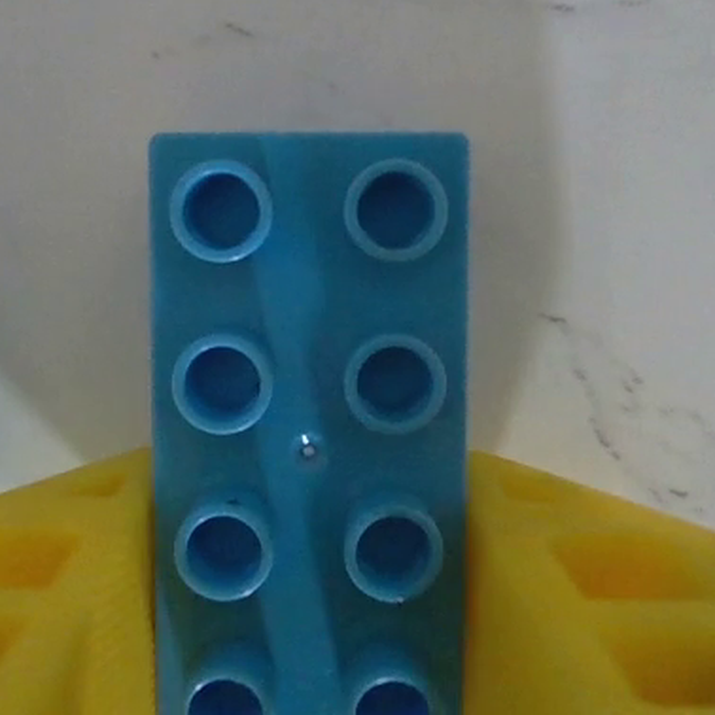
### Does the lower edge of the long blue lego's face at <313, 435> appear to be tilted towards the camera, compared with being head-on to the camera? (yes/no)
no

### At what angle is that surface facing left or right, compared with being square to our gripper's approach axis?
1 degree left

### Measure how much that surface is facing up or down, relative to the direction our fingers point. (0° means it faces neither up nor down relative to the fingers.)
24 degrees up

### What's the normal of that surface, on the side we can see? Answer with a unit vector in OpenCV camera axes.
(0.04, 0.23, -0.97)

